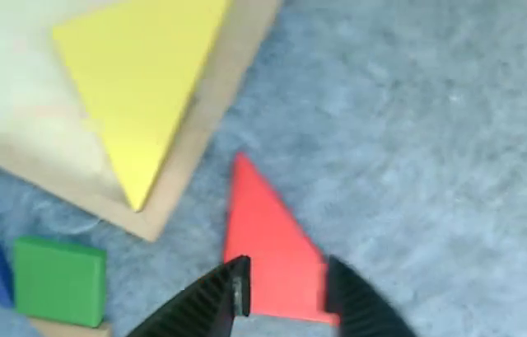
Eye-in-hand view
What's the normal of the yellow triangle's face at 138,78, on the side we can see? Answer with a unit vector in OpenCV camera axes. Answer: (0.00, 0.24, -0.97)
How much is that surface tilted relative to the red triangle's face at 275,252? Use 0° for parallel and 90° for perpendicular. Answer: 1°.
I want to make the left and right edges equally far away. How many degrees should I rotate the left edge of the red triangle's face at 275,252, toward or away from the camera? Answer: Turn it 2° away from the camera.
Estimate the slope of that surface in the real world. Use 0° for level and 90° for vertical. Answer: 0°.
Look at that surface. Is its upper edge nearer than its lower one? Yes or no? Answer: Yes.
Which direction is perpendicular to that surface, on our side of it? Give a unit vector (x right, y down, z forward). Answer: (-0.01, 0.23, -0.97)
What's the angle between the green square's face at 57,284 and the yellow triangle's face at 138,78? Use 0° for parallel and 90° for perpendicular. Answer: 2°.
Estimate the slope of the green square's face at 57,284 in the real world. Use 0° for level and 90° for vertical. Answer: 2°.
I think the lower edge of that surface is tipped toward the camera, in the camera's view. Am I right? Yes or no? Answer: No.
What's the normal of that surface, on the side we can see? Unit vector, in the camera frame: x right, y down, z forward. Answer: (-0.02, 0.21, -0.98)
